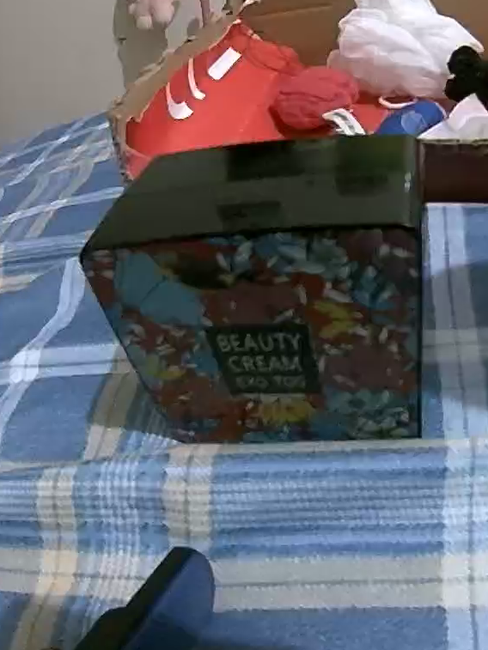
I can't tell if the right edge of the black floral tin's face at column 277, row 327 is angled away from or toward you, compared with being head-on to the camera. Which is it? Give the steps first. Normal (right, down, forward): (-0.22, 0.67, -0.70)
Result: Toward
